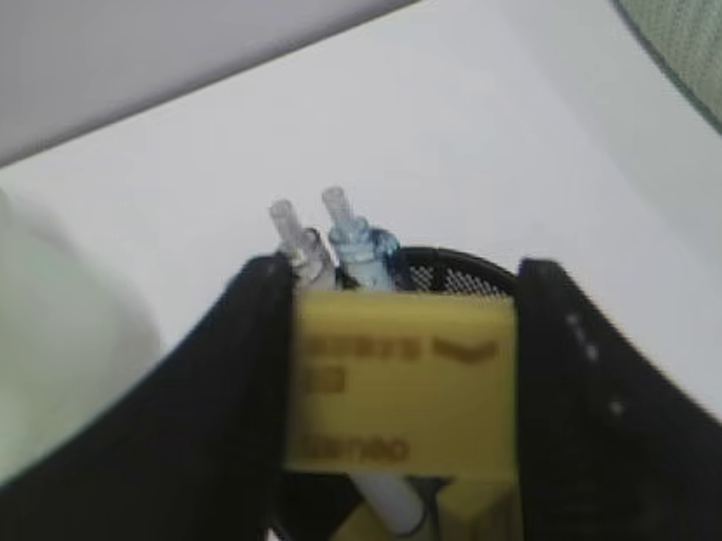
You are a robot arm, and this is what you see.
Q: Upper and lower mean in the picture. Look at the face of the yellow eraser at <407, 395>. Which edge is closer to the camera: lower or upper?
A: the upper edge
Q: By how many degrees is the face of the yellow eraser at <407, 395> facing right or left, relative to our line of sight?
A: left by 2 degrees
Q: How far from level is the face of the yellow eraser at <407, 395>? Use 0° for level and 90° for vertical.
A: 35 degrees
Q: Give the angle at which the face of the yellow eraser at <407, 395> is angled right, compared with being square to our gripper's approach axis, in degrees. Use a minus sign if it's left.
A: -4
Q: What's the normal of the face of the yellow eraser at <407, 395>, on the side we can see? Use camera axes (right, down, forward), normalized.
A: (-0.09, 0.15, -0.98)
